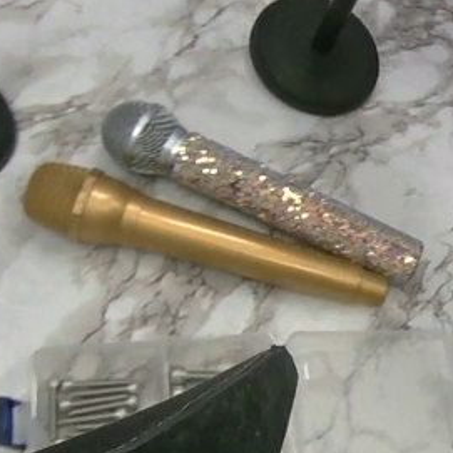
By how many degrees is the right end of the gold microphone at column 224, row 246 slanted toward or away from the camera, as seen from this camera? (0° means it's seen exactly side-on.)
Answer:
2 degrees away from the camera
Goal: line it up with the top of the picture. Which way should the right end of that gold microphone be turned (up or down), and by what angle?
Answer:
Turn it 16 degrees up
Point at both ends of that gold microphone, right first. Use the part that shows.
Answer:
column 386, row 294 and column 26, row 189
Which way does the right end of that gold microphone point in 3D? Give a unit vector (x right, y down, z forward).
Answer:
[0.95, 0.30, 0.03]
